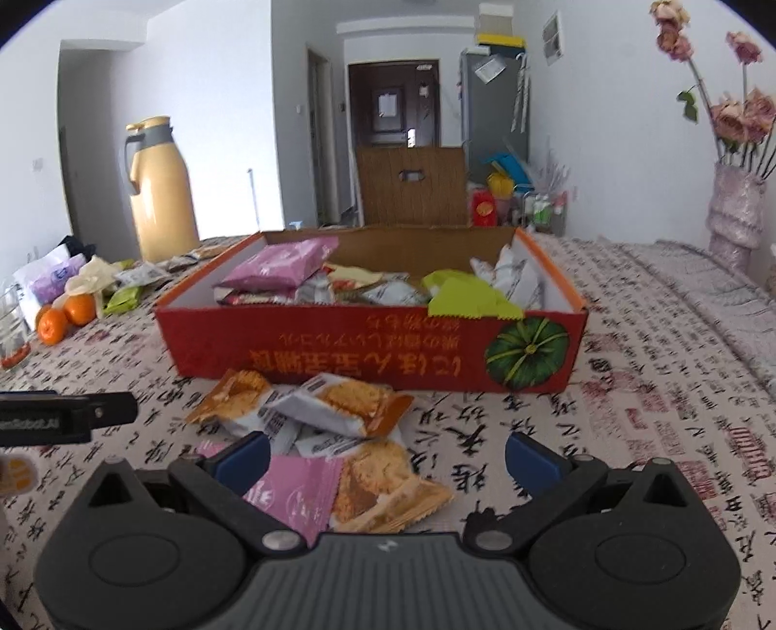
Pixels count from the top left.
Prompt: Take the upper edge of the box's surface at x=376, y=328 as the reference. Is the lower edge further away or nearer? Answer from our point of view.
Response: further away

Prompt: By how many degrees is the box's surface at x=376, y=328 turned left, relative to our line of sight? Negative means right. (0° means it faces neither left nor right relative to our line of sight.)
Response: 9

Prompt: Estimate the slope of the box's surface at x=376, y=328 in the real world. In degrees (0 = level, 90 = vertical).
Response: 86 degrees

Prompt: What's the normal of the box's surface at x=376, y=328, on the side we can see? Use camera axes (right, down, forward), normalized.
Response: (-0.11, 0.51, -0.85)

